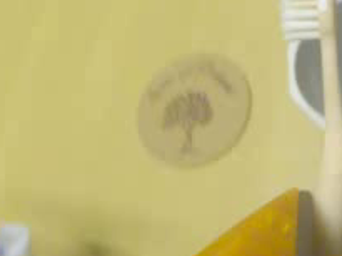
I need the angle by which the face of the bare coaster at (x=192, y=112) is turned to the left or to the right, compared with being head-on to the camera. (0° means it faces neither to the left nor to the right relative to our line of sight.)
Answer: To the left by 33°.
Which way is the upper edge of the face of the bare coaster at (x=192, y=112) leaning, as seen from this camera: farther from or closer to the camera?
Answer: Farther from the camera.
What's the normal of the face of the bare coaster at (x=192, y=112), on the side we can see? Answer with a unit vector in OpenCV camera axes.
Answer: x=-0.55, y=-0.28, z=-0.78
